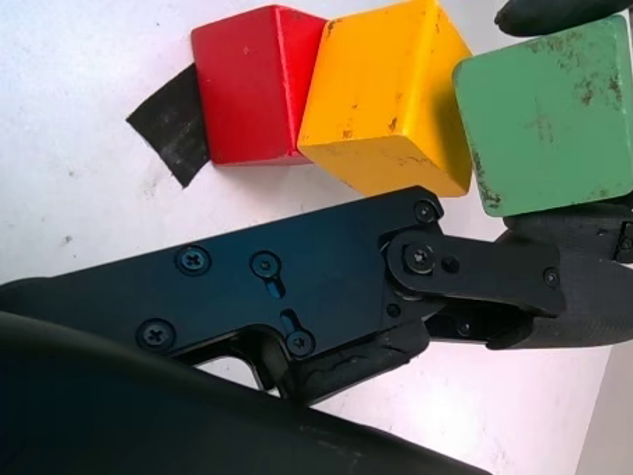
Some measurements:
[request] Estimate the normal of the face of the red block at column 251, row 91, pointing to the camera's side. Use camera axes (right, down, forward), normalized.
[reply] x=-0.70, y=0.14, z=-0.70
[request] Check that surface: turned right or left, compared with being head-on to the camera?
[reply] Left
